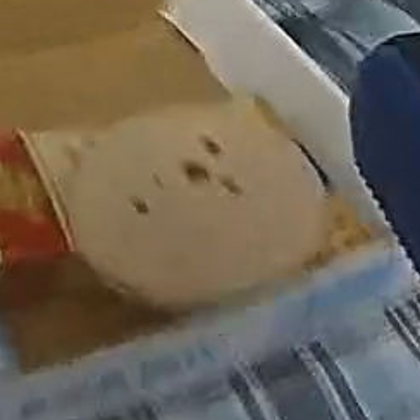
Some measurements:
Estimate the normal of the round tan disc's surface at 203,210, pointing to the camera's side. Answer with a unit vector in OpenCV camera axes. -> (0.14, -0.62, -0.77)
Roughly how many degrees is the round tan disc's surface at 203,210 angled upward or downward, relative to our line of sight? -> Up by 39 degrees.
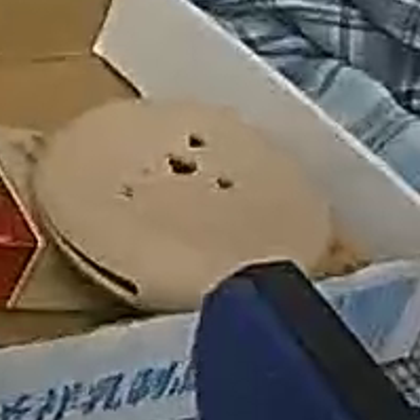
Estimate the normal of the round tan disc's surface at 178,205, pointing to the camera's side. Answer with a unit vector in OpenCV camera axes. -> (0.29, -0.77, -0.57)
